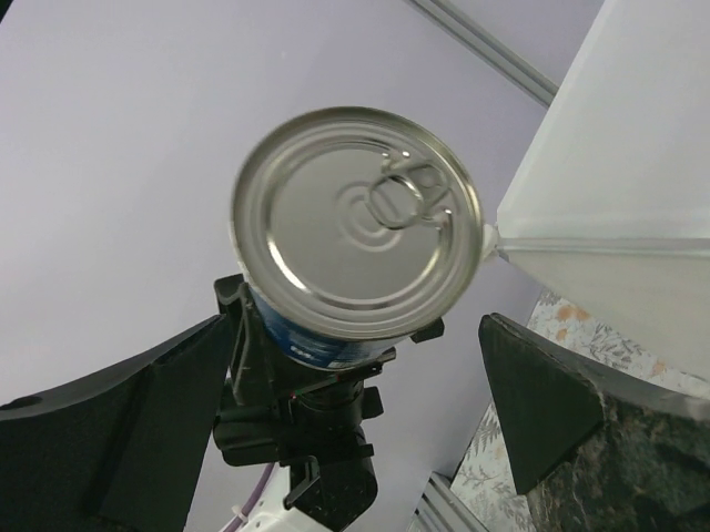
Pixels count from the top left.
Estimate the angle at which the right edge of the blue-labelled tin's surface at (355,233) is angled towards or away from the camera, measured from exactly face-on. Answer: away from the camera by 6 degrees
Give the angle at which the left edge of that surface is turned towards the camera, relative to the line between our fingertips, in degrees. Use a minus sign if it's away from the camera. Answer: 7
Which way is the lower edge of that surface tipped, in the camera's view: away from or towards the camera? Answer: towards the camera
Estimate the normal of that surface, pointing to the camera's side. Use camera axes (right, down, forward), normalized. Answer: x=0.10, y=-0.32, z=-0.94
